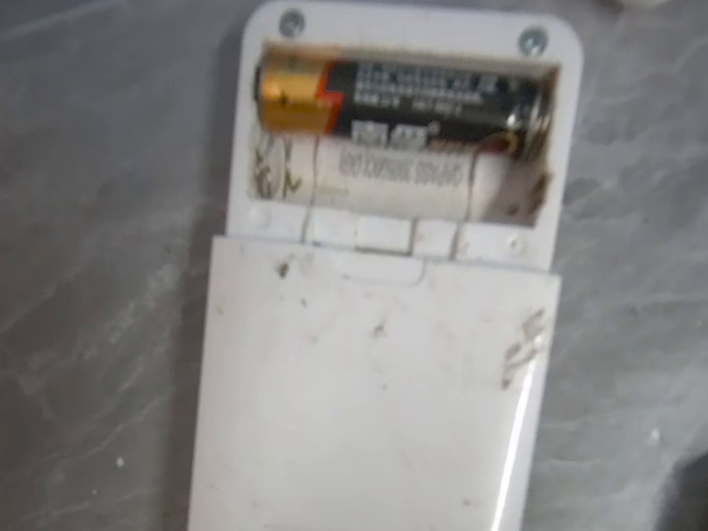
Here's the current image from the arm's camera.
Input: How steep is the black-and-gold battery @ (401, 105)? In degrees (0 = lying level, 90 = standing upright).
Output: 0 degrees
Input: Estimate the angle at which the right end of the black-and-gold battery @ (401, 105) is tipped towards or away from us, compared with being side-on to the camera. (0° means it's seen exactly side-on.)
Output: towards by 3 degrees
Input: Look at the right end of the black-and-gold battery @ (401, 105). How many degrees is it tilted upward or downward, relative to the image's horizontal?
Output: down by 7 degrees
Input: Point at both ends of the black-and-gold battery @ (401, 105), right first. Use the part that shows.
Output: (550, 122) and (256, 88)
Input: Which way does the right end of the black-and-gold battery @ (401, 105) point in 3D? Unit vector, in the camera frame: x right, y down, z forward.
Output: x=0.99, y=0.13, z=-0.11
